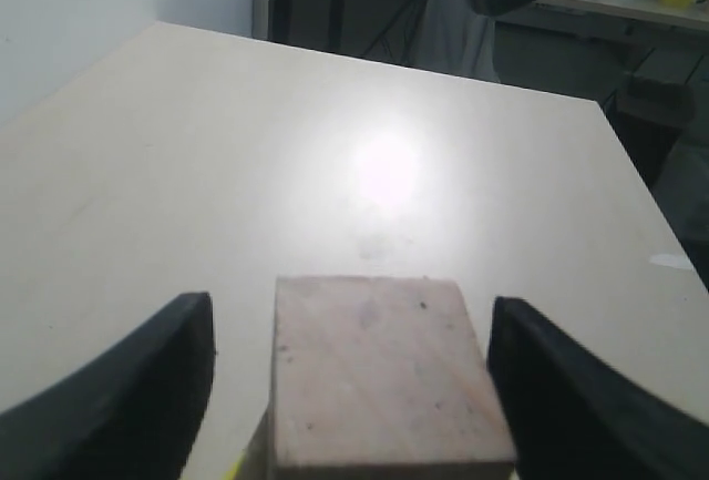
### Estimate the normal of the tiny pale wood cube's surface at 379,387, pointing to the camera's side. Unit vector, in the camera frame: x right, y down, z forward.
[0.13, -0.76, -0.63]

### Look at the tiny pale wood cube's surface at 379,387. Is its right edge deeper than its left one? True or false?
True

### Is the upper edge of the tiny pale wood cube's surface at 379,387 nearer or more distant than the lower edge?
More distant

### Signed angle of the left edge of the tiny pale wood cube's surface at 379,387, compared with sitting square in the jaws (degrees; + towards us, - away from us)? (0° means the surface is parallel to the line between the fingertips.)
7

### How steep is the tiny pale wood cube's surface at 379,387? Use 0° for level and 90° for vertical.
1°

